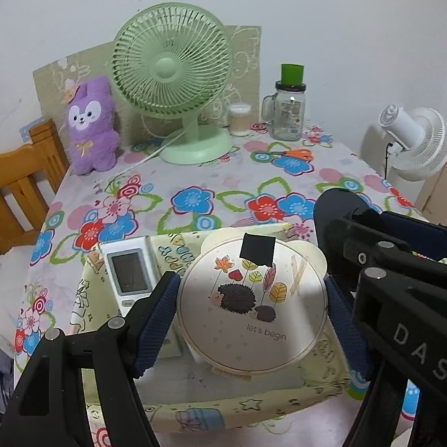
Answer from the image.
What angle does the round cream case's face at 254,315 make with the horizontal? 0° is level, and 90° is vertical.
9 deg
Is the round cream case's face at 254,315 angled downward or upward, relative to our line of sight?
upward
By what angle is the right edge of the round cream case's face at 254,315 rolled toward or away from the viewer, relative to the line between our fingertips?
0 deg
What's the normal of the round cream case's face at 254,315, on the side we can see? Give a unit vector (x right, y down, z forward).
[-0.08, -0.58, -0.81]
